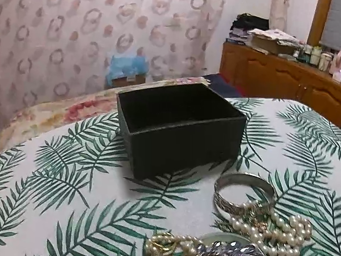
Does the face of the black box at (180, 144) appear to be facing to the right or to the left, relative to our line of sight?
Right.

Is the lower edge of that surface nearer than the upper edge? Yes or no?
No.

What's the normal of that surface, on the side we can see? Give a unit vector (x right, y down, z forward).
(0.31, 0.47, -0.83)

